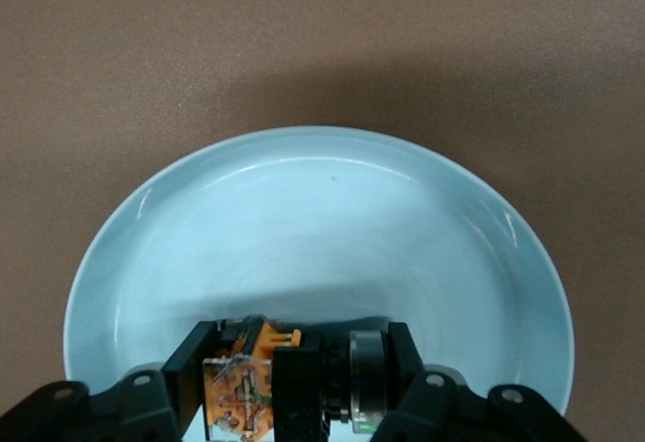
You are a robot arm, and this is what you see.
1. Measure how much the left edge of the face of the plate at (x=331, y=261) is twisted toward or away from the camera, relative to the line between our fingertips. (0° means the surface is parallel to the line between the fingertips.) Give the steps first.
Normal (right, down, forward): (-0.04, 0.31, -0.95)
Line between the fingertips: (1.00, -0.02, -0.01)
Result: Away from the camera by 2°.
